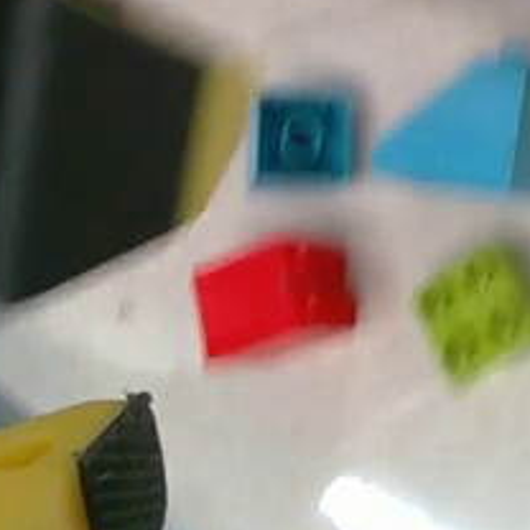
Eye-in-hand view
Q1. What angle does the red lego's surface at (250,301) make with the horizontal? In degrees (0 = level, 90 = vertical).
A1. 1°

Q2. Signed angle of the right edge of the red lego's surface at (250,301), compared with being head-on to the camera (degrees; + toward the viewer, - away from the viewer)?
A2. 38

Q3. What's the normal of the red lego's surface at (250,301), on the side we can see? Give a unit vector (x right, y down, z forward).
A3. [-0.61, -0.07, -0.79]

